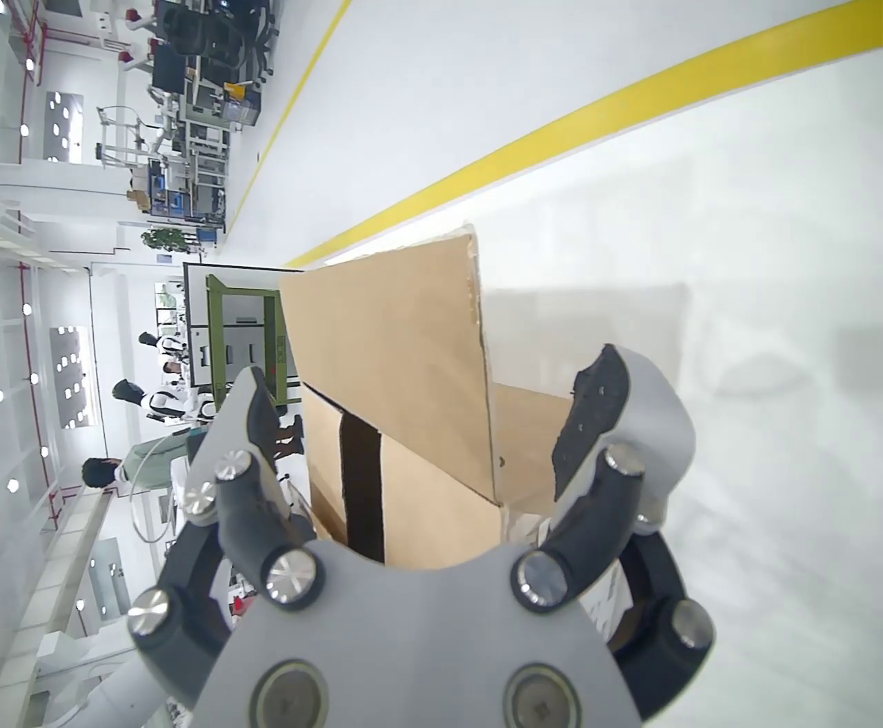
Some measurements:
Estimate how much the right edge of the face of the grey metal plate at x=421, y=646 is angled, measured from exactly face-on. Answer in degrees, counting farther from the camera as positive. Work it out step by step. Normal (right, down, forward): (0.04, -0.81, -0.59)
Result: 0
